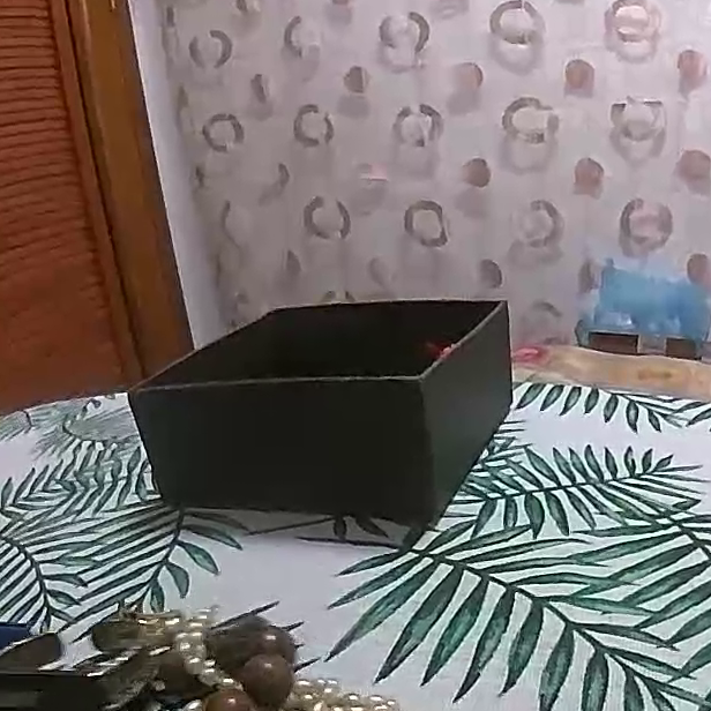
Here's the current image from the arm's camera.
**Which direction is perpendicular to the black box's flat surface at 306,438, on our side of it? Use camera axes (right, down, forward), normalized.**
(-0.39, 0.31, -0.87)

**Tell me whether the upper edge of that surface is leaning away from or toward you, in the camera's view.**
Toward

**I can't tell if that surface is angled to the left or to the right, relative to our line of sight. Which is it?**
Left

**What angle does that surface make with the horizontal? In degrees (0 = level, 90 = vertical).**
90°

